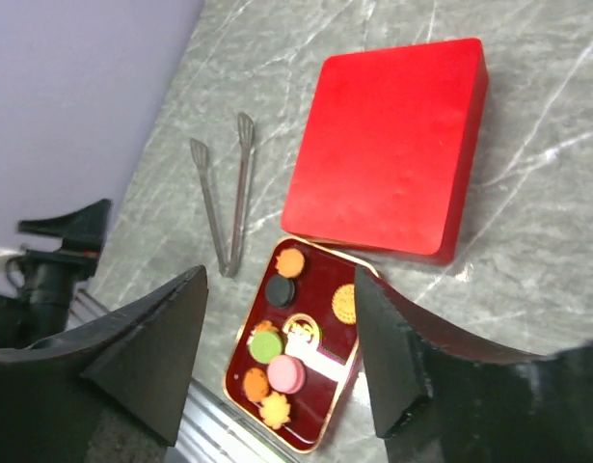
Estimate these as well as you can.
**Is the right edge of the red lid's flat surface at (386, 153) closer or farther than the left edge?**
Closer.

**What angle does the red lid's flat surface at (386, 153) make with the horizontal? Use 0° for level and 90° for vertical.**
2 degrees.

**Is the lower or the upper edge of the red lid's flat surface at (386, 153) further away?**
Upper.

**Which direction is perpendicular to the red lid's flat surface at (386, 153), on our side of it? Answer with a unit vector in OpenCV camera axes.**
(-0.50, -0.25, -0.83)

